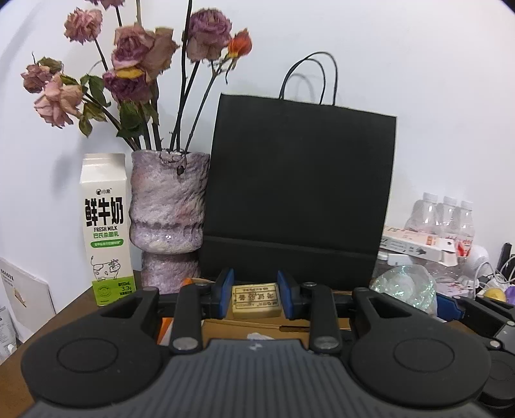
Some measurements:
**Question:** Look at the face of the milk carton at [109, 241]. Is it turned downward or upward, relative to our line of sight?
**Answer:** Downward

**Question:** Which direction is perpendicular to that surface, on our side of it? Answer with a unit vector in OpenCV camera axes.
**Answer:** [0.57, 0.19, -0.80]

